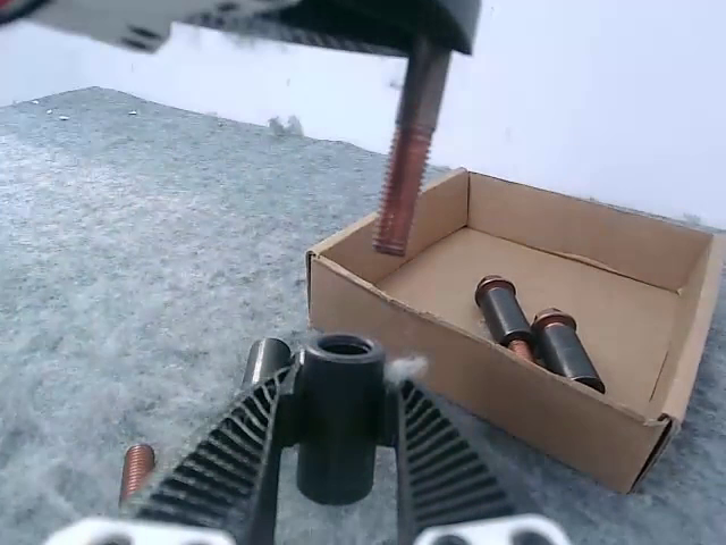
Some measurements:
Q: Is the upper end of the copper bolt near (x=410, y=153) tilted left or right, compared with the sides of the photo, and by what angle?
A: 12° right.
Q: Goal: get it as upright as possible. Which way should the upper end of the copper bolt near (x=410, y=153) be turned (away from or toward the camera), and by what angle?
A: Turn it 23° toward the camera.
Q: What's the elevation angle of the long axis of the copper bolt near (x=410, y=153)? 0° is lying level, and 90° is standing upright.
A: 66°.
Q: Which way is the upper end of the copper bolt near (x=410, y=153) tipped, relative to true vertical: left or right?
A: Right.
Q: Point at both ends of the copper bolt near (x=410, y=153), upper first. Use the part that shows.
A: (x=434, y=40) and (x=388, y=254)
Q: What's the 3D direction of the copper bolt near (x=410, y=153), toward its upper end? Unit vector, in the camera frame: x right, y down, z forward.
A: [0.20, -0.97, -0.17]
